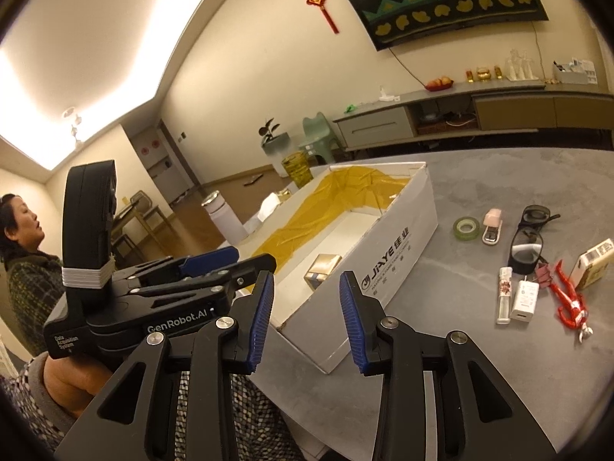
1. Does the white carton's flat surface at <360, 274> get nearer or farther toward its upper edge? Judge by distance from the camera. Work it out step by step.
Normal (right, down, forward): x=0.60, y=0.14, z=-0.79
Result: nearer
